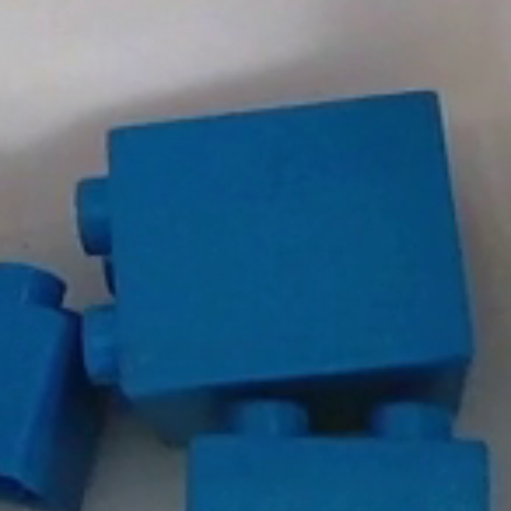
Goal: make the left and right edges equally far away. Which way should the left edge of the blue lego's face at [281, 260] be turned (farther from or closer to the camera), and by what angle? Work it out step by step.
Normal (right, down, forward): x=-0.07, y=-0.30, z=-0.95
Result: Turn it closer to the camera by 3 degrees.
